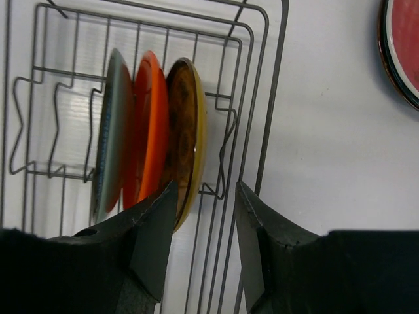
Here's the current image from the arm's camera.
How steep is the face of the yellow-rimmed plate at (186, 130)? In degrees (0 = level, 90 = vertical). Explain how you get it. Normal (right, down, forward): x=-0.85, y=-0.07, z=-0.53
Up: x=0.06, y=0.09, z=-0.99
Result: 62 degrees
